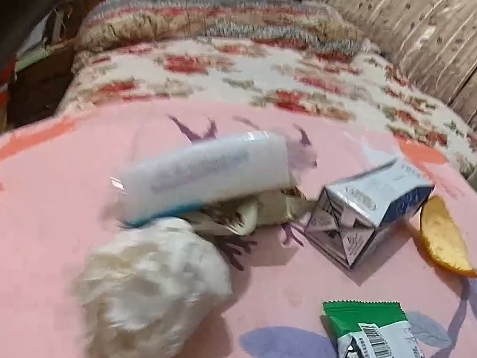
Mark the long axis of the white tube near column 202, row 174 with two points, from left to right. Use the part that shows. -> column 116, row 205 and column 291, row 155
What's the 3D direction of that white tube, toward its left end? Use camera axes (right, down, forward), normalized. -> (-0.96, 0.19, -0.19)
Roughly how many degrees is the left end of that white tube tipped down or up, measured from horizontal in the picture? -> down by 16 degrees
